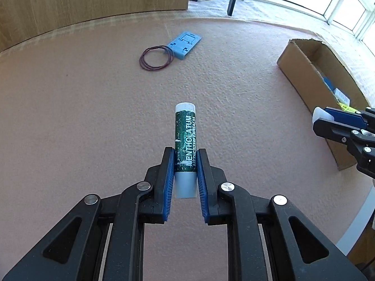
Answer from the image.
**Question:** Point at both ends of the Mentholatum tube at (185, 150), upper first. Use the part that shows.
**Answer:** (185, 102) and (185, 198)

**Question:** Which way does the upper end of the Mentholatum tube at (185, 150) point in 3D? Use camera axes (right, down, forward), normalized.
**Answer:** x=-0.01, y=-0.95, z=0.30

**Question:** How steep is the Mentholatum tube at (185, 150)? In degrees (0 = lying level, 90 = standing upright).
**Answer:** 4 degrees

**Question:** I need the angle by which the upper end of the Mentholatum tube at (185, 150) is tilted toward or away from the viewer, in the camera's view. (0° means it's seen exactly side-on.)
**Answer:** 15 degrees away from the viewer

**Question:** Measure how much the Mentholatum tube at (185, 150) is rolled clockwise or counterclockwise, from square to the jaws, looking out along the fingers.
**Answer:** 0 degrees

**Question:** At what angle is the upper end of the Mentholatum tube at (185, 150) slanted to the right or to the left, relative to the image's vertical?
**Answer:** 0 degrees

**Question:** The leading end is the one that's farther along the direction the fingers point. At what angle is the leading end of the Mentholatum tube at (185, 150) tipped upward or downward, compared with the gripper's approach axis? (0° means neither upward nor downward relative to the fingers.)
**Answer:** 46 degrees upward

